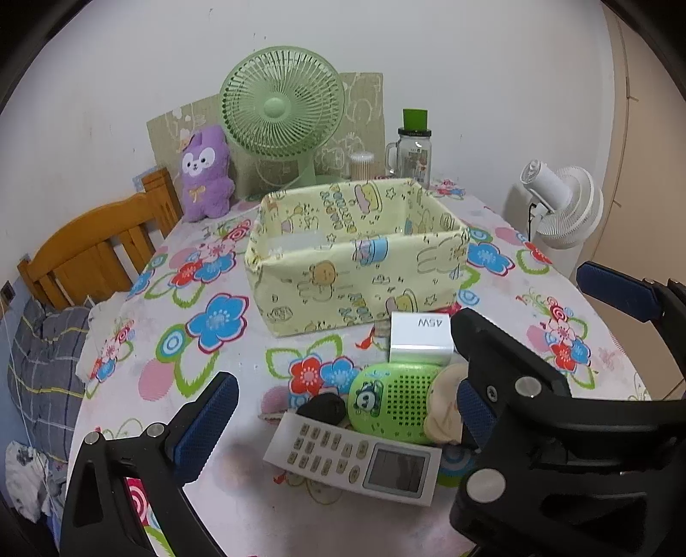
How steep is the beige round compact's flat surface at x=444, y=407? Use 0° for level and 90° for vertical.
7°
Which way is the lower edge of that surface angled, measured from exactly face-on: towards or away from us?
towards us
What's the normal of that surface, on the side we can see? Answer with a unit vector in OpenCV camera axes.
(0.04, -0.75, -0.66)
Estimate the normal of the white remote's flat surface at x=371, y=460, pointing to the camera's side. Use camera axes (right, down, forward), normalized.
(-0.07, -0.78, -0.62)
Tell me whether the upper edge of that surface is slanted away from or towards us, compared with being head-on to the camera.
away from us
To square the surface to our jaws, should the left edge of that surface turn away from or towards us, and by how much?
turn it towards us by 4°
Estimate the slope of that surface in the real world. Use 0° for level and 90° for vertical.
1°
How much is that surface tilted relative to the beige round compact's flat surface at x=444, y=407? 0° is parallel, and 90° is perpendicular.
7°
